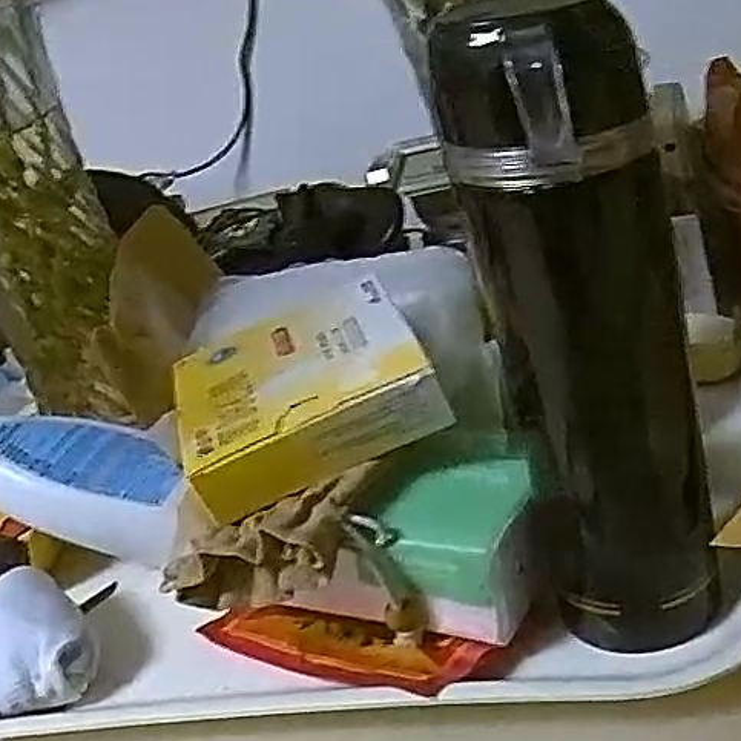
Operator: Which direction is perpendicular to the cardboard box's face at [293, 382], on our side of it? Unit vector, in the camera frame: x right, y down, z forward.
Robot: x=-0.36, y=-0.81, z=-0.46
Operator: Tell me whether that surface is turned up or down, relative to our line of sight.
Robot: up
